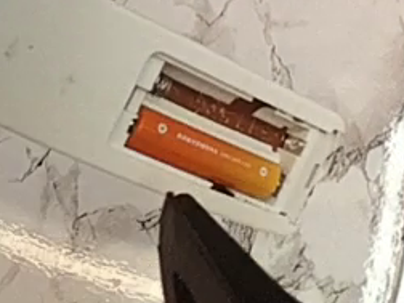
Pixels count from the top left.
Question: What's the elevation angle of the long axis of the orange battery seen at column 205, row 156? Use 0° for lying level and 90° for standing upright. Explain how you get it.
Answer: Ends: left column 132, row 126; right column 279, row 184
Axis, right to left (right, down, forward): x=-0.82, y=-0.35, z=-0.46
Up: x=-0.03, y=-0.29, z=-0.96
Result: 34°.

